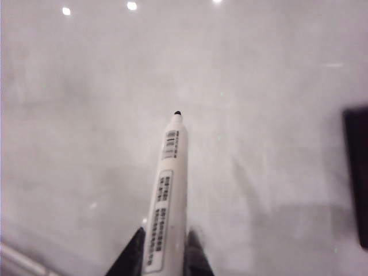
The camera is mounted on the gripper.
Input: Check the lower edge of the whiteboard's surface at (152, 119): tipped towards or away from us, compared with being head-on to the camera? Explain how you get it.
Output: Normal (right, down, forward): x=-0.49, y=0.22, z=-0.84
Result: away
